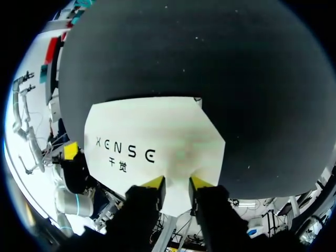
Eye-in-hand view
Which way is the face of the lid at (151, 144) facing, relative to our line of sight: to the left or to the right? Left.
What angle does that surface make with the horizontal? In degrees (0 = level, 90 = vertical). 22 degrees.
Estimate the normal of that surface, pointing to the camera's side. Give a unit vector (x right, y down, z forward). (-0.37, -0.06, -0.93)
